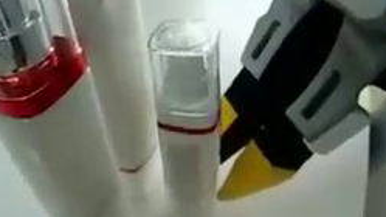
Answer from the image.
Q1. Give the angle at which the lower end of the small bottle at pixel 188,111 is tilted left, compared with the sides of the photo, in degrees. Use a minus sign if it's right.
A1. -4

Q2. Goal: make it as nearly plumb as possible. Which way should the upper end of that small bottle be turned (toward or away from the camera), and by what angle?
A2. 0°

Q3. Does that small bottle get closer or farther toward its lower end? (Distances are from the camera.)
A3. Farther

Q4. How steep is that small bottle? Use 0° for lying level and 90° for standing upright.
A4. 89°

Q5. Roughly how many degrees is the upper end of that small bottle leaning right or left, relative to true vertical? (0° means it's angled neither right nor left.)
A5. Left by 1°

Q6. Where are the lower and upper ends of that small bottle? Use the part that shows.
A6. 192,202 and 180,20

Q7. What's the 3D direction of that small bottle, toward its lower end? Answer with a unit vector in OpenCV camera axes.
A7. [0.04, 0.76, 0.65]

